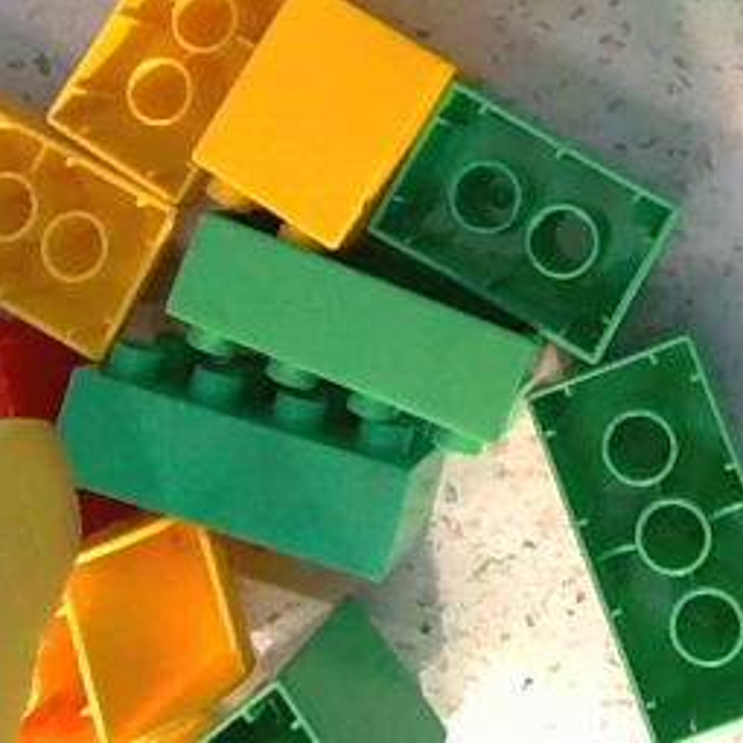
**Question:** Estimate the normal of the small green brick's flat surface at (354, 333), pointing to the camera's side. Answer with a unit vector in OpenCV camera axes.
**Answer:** (-0.28, 0.15, -0.95)

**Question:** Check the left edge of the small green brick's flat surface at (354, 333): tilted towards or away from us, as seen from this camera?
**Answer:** Away from us

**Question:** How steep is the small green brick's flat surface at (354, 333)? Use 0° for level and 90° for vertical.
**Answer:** 1 deg

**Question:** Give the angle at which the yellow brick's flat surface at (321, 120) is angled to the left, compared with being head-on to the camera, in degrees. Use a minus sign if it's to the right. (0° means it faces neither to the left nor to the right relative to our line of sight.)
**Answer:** 19

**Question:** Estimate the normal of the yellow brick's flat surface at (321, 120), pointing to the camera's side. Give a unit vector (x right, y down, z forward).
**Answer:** (-0.28, 0.14, -0.95)

